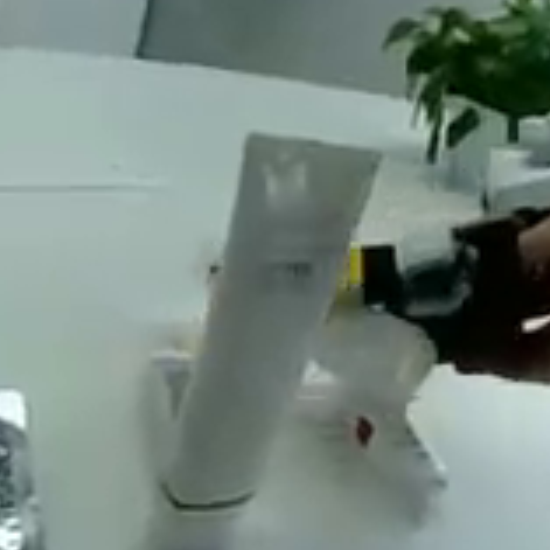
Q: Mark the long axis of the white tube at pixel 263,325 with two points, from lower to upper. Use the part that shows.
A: 202,513 and 316,134
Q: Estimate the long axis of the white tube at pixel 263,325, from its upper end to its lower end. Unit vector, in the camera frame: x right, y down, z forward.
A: [-0.26, 0.89, 0.39]
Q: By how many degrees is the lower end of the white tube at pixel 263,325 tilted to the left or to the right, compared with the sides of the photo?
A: To the left by 17°.
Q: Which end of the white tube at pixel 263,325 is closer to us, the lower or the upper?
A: The upper end.
